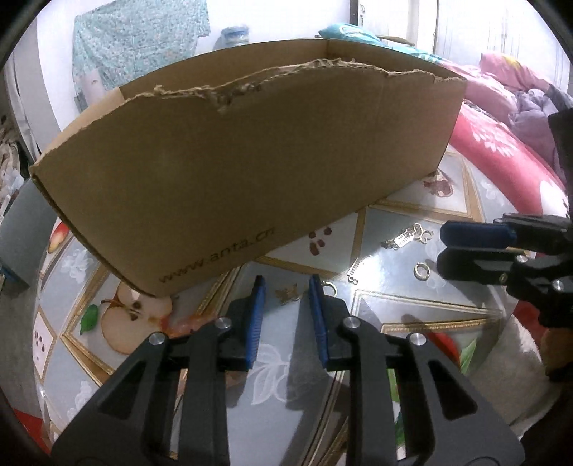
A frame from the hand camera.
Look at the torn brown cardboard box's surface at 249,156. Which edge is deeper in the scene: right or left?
The right edge
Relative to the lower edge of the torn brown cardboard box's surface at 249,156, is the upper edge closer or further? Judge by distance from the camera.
Closer
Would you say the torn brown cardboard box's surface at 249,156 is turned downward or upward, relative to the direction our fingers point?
Downward
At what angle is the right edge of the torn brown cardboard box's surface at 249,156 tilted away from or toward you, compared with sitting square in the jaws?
28 deg away from me
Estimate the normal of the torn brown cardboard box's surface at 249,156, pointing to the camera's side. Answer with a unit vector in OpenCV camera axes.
[0.47, 0.71, -0.53]
